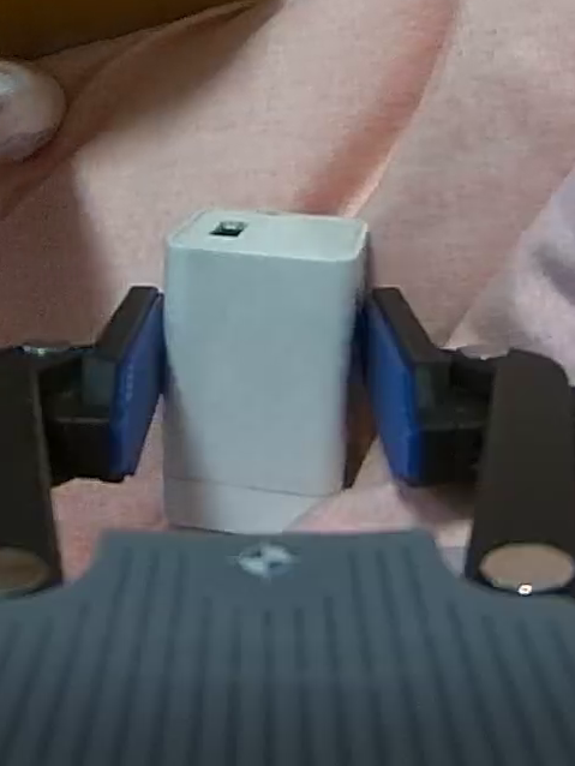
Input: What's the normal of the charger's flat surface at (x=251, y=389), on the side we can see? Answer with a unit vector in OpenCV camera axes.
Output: x=-0.21, y=0.33, z=-0.92
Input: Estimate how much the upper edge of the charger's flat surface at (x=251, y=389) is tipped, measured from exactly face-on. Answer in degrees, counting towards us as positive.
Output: 20
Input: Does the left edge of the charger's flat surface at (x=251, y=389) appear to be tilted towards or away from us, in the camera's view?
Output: Away from us
